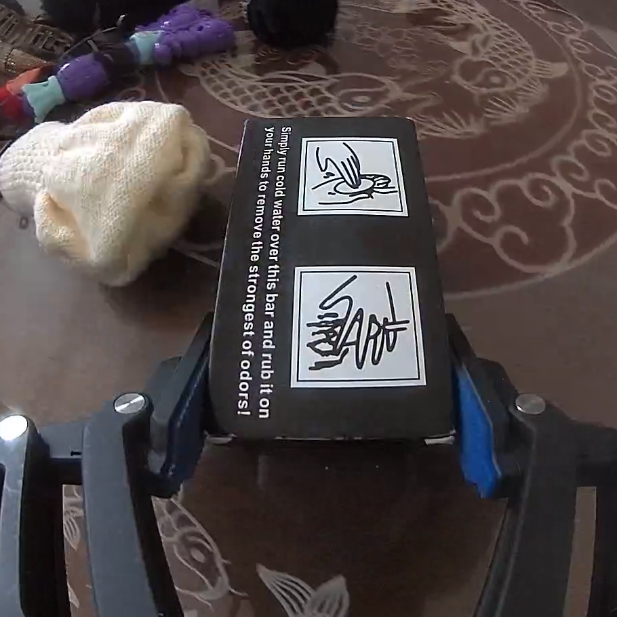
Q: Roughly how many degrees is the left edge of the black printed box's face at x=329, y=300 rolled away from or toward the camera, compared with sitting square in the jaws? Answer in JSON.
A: {"direction": "away", "degrees": 1}
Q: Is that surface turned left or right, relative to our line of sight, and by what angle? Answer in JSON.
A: {"direction": "left", "degrees": 1}
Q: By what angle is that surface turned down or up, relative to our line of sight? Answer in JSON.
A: {"direction": "up", "degrees": 23}
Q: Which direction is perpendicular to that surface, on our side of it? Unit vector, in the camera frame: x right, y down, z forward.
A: (-0.05, -0.37, -0.93)
